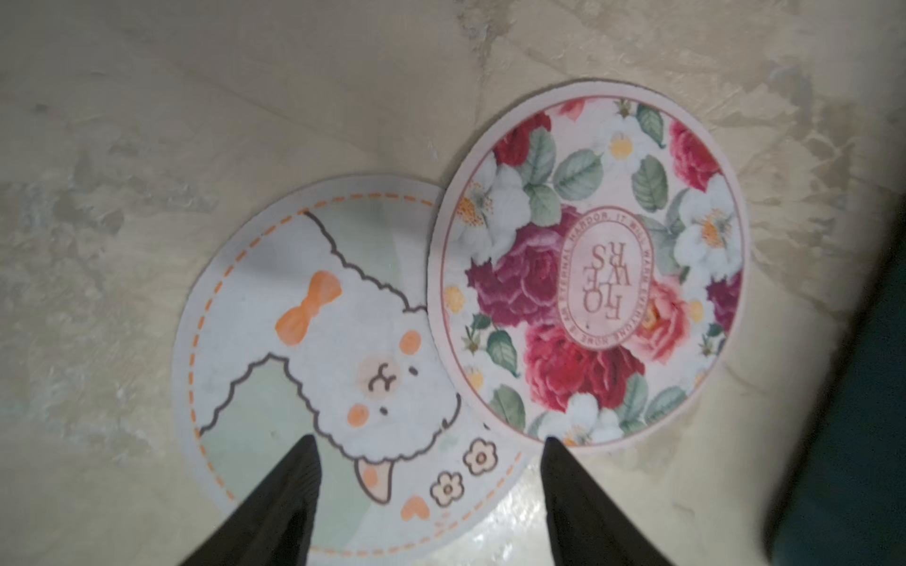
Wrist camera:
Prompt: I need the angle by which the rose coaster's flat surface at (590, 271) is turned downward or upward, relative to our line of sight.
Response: 7° downward.

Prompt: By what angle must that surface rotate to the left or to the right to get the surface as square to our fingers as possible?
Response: Turn it 10° to the left.

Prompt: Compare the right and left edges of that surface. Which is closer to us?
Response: The left edge.

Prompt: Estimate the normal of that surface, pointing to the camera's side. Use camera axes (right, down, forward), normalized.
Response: [0.19, 0.13, -0.97]

